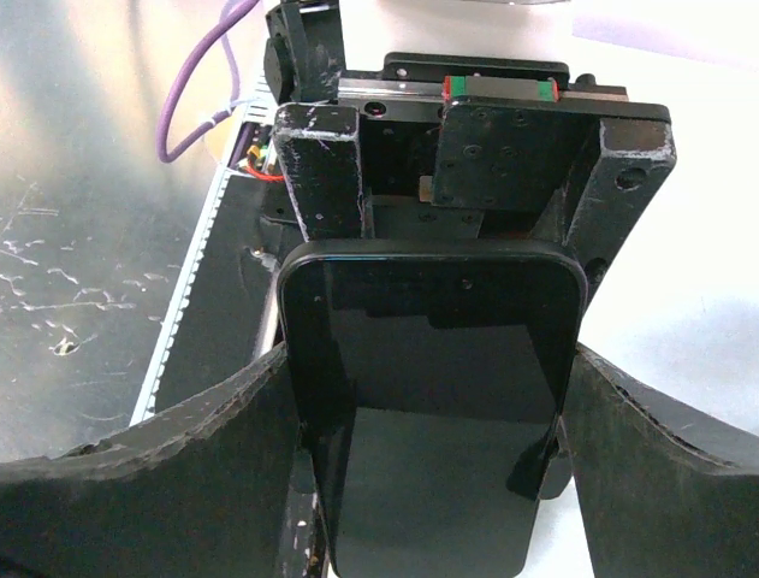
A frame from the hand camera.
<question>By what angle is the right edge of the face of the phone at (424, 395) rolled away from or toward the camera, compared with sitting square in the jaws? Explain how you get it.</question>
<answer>Normal (right, down, forward): (-0.04, 0.49, -0.87)
Line between the fingertips: (0.99, -0.01, -0.12)
Result: 3 degrees away</answer>
